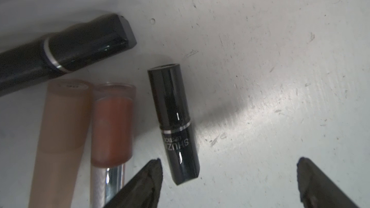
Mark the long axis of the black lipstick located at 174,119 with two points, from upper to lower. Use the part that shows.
162,65 and 188,181
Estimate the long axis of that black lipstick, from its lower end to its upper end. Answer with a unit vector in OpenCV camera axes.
[-0.22, -0.92, -0.33]
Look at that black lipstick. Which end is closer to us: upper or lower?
The upper end.
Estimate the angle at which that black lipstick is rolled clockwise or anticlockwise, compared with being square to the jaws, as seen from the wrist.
Anticlockwise by 10 degrees.
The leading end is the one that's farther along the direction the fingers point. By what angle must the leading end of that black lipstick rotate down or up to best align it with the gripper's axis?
Turn it down by 73 degrees.
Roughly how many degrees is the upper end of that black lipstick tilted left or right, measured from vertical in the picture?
Left by 13 degrees.
